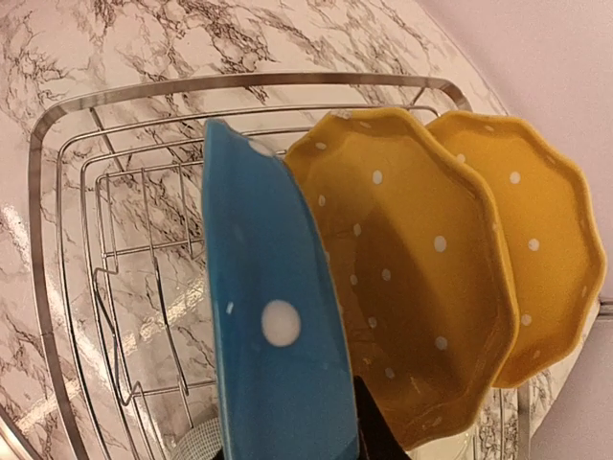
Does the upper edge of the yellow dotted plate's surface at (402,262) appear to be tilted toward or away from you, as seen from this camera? toward
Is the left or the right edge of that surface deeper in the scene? left
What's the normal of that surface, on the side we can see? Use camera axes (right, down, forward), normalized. [-0.85, 0.13, -0.51]
